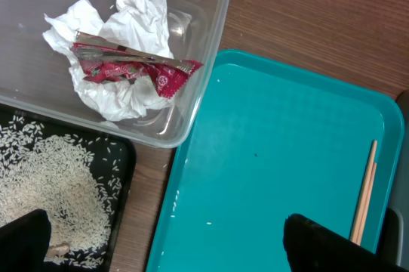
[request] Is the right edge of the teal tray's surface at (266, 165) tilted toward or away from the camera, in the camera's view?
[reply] away
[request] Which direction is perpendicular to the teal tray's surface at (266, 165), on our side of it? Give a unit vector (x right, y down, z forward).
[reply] x=0.25, y=0.00, z=-0.97
